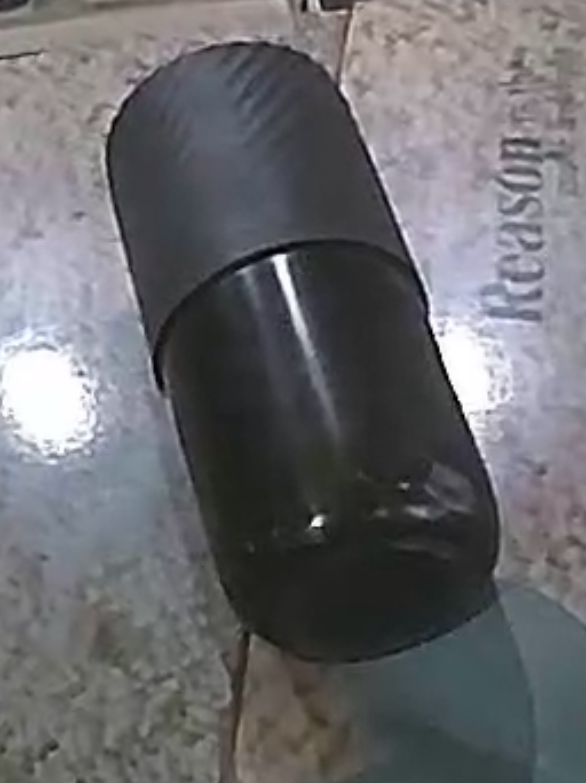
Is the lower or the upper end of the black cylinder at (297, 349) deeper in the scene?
Upper
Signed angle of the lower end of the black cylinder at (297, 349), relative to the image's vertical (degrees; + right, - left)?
18
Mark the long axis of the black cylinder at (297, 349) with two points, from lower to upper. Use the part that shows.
(397, 651) and (200, 50)
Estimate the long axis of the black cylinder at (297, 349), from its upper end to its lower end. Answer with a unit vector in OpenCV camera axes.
(0.26, 0.79, -0.56)
